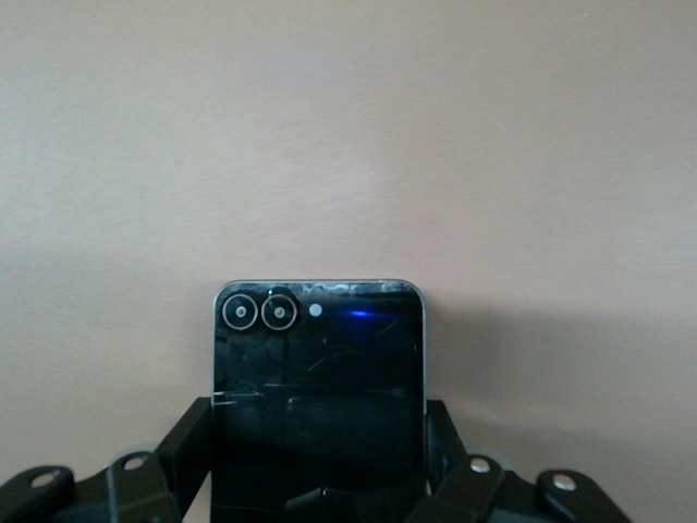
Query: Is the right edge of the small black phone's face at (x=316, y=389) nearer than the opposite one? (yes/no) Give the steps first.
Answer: Normal (right, down, forward): x=-0.08, y=-0.07, z=-0.99
Result: Yes
